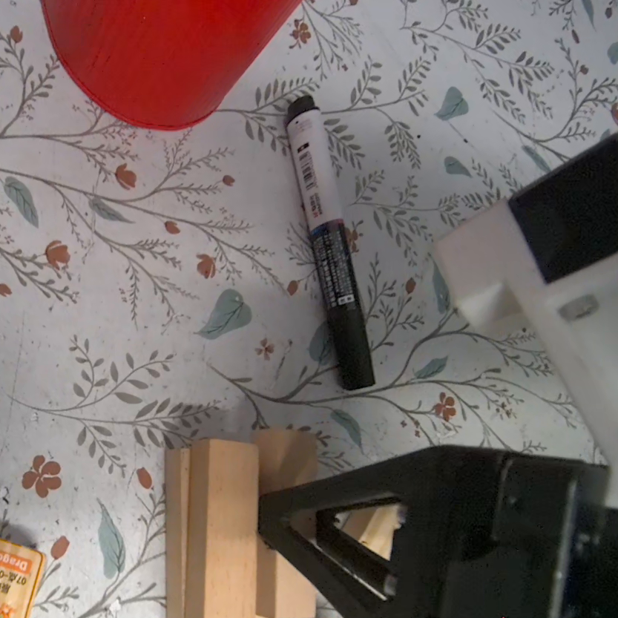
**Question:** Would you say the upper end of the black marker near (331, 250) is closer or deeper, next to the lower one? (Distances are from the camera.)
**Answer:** Deeper

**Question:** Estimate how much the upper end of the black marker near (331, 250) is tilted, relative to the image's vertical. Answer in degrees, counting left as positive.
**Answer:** 12

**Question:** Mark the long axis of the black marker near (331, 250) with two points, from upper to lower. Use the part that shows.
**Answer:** (299, 97) and (360, 389)

